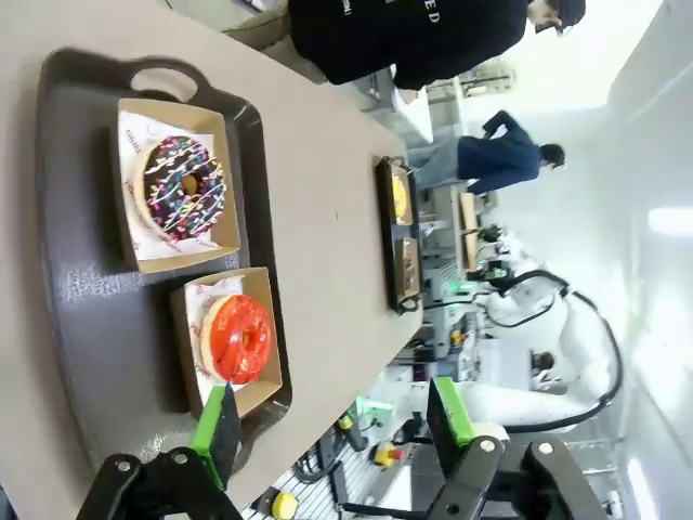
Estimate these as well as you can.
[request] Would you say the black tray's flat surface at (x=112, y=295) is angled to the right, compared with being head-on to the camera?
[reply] Yes.
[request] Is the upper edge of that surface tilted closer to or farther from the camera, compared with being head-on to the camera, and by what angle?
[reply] 2° farther.
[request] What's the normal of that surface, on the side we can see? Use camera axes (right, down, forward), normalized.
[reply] x=0.90, y=-0.08, z=-0.44
